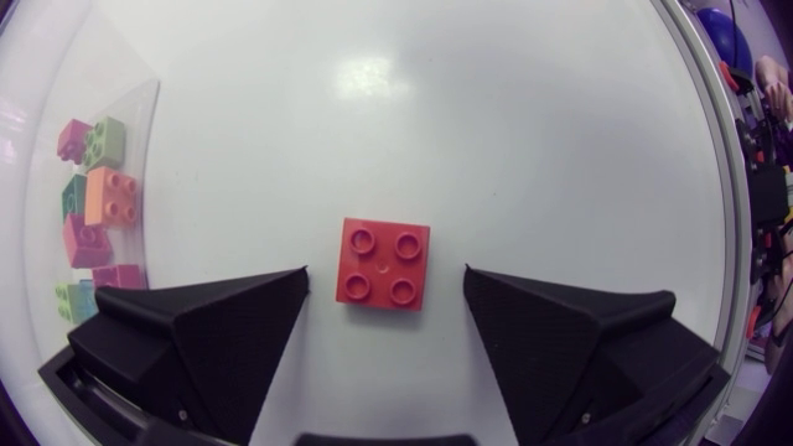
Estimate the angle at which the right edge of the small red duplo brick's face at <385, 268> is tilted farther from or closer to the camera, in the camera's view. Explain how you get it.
Normal (right, down, forward): x=0.03, y=-0.06, z=-1.00
Result: 0 degrees.
